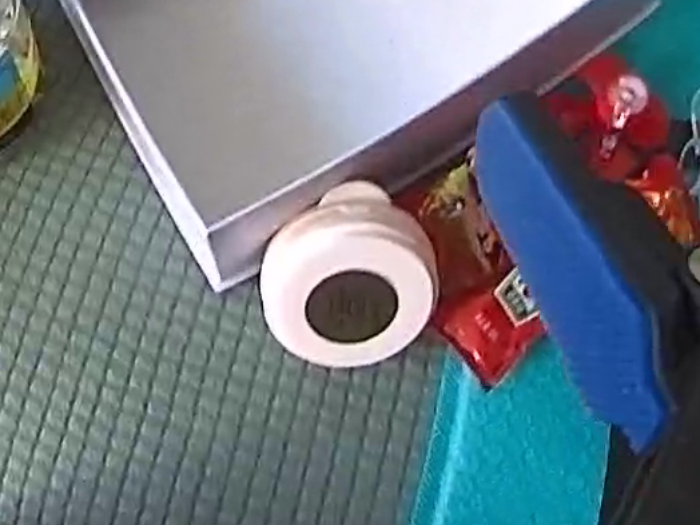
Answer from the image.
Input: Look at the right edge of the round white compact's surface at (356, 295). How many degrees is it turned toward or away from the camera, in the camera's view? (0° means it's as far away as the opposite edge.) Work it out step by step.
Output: Normal (right, down, forward): x=0.10, y=0.47, z=-0.87
Result: away from the camera by 7 deg
